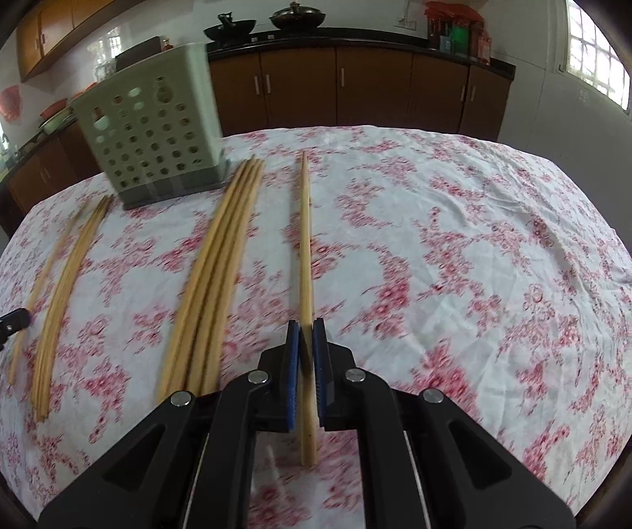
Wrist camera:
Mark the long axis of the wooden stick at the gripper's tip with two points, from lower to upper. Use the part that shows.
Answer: (308,466) and (304,151)
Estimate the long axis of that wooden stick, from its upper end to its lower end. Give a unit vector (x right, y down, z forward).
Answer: [0.03, 0.78, -0.62]
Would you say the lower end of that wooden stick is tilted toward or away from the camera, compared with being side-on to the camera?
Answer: toward the camera
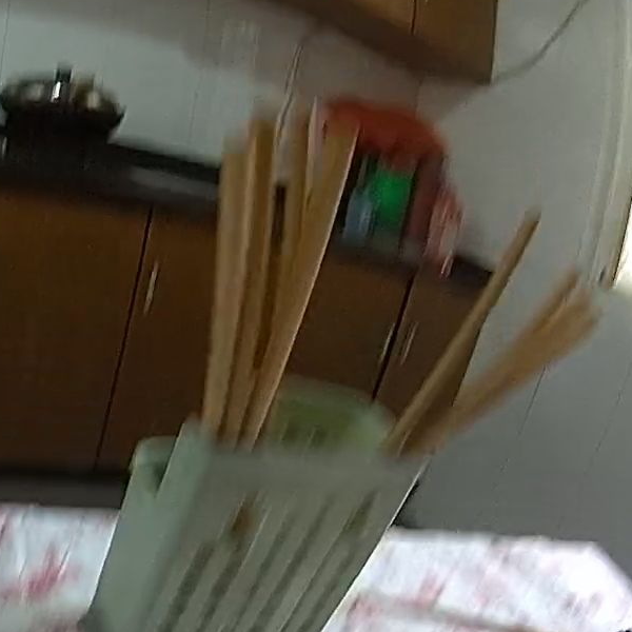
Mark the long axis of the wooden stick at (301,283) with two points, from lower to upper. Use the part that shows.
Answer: (245,440) and (343,124)
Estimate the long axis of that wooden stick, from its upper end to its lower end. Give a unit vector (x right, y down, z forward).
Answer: [-0.29, 0.71, 0.64]
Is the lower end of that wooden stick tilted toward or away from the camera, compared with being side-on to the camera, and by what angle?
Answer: 41° away from the camera
